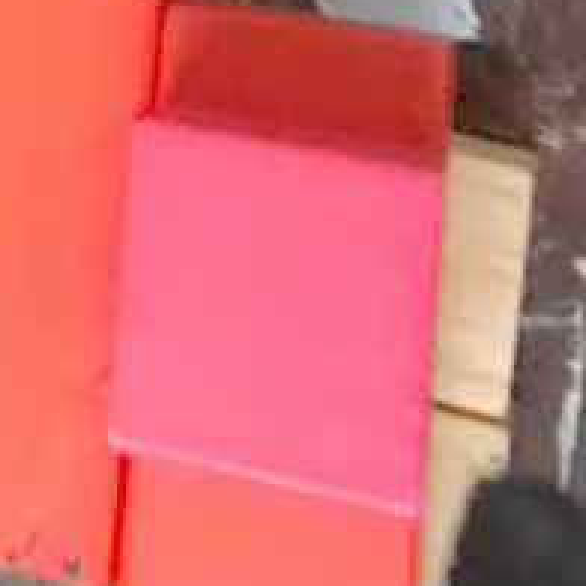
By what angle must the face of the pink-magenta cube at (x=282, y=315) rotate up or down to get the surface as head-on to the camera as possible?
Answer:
Turn it up by 11°
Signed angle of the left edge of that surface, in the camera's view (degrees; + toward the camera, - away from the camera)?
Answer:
-8
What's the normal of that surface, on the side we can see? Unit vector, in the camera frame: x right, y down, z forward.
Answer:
(-0.13, 0.18, -0.98)
